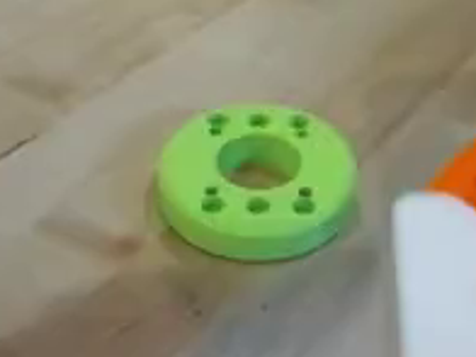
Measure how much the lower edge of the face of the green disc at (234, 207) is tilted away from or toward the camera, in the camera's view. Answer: 45° toward
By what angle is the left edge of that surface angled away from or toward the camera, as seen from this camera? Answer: 1° toward
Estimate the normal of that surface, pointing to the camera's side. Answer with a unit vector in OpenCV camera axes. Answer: [0.01, -0.73, -0.69]
